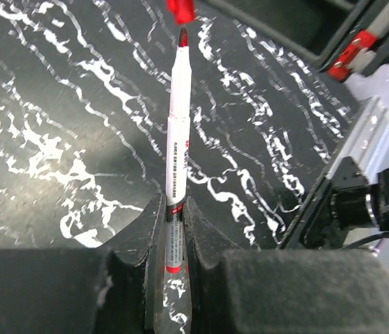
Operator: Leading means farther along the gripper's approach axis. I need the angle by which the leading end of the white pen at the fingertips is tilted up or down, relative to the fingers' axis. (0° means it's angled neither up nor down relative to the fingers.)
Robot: 66° up
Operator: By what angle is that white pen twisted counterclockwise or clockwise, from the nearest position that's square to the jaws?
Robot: 2° clockwise
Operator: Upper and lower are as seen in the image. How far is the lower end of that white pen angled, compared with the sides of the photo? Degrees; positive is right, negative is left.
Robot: -2
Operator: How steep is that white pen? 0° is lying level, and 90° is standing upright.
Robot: 36°
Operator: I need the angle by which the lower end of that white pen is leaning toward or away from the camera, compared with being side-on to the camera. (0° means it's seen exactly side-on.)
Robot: 28° away
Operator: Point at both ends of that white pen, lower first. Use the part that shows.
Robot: (172, 273) and (183, 28)
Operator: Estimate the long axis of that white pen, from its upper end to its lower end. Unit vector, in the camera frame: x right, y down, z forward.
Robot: (-0.07, 0.90, 0.43)
